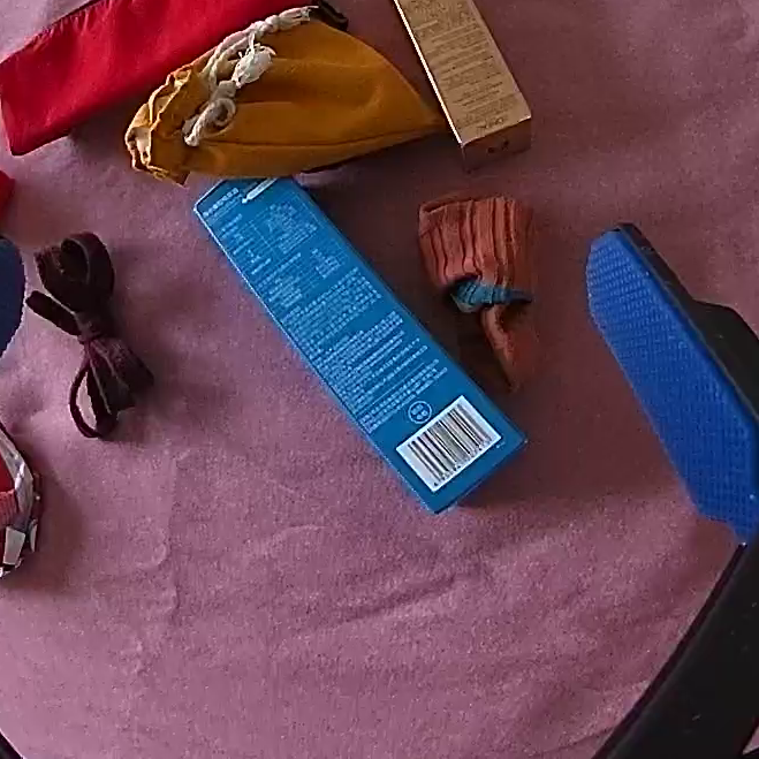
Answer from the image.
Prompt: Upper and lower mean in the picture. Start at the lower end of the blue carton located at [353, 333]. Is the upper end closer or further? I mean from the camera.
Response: further

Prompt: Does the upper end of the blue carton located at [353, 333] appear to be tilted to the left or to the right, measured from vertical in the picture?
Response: left

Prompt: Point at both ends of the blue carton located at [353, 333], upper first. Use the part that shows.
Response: [228, 175] and [483, 484]

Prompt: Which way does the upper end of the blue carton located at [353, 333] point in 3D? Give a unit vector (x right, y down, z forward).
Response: [-0.61, -0.76, 0.20]

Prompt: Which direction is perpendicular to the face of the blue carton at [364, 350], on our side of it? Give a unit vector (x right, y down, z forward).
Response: [-0.18, -0.12, -0.98]

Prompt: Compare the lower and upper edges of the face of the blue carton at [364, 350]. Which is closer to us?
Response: lower

